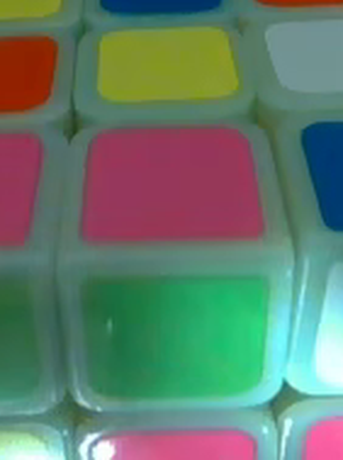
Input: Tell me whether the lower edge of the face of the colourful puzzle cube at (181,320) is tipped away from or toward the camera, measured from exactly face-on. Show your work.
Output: Normal (right, down, forward): [0.00, 0.67, -0.74]
Result: Away.
